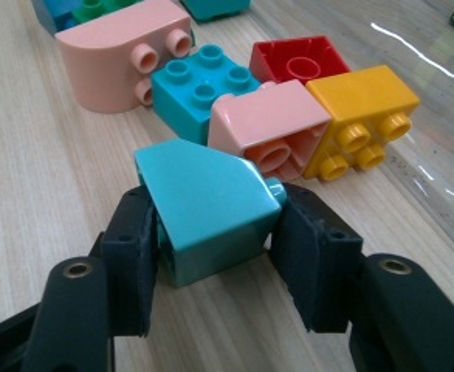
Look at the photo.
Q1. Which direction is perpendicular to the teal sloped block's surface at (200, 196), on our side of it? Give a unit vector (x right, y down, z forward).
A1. x=0.12, y=-0.48, z=-0.87

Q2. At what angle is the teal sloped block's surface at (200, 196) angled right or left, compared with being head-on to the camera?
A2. 3° right

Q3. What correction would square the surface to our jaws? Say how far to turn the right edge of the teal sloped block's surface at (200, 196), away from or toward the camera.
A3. turn it 1° toward the camera

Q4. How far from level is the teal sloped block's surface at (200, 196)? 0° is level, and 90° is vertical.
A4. 3°

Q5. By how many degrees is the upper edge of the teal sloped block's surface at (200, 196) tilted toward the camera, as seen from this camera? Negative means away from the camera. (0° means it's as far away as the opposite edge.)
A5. -27

